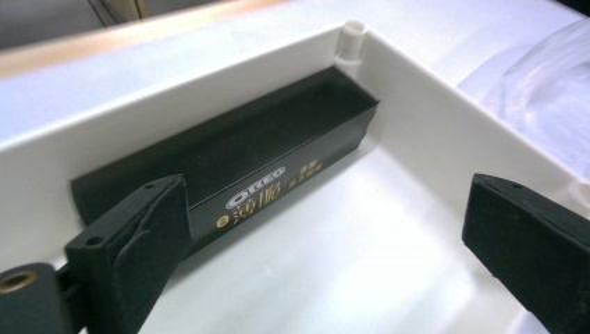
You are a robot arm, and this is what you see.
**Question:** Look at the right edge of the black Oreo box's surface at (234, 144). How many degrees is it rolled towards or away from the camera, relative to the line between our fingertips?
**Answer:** Away from the camera by 6°

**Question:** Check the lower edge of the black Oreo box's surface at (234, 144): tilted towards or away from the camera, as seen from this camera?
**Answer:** Towards the camera

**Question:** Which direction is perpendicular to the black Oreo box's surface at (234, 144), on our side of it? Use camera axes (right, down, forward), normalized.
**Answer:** x=0.11, y=-0.57, z=-0.82

